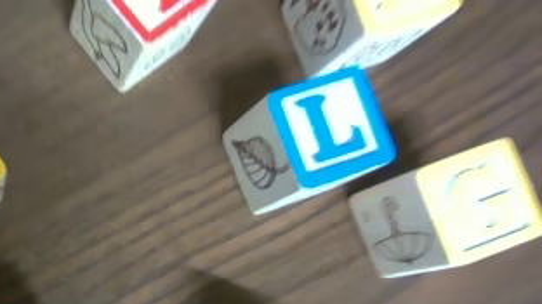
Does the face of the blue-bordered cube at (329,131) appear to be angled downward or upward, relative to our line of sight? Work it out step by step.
Normal (right, down, forward): (0.42, -0.32, -0.85)
Result: Upward.
